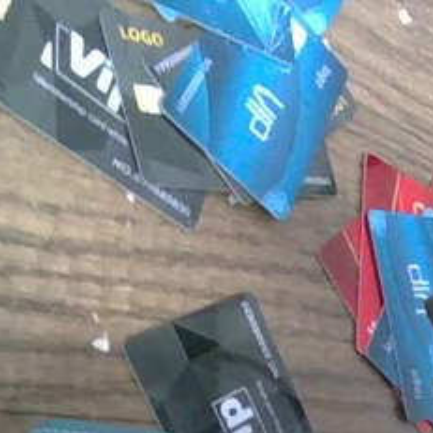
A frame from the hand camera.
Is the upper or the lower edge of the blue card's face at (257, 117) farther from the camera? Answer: upper
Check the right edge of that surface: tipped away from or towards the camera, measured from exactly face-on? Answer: away
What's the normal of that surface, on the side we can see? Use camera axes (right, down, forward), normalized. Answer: x=0.56, y=-0.37, z=-0.74
